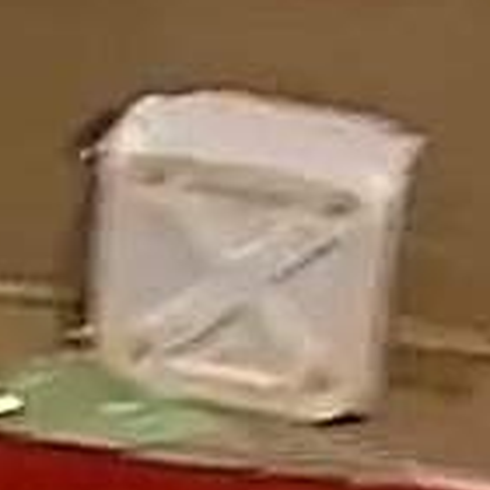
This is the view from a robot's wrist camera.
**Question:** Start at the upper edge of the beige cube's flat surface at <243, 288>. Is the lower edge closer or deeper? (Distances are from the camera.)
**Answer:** Deeper.

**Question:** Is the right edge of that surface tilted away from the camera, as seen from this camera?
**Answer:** No.

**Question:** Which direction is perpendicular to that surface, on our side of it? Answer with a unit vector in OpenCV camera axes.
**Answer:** (-0.18, 0.29, -0.94)

